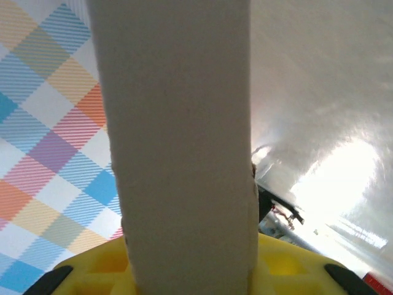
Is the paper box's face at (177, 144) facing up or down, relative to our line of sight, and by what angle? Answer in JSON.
{"direction": "down", "degrees": 11}
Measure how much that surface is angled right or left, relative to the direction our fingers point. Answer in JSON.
{"direction": "right", "degrees": 3}
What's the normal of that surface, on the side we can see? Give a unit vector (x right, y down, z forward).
(0.06, 0.20, -0.98)
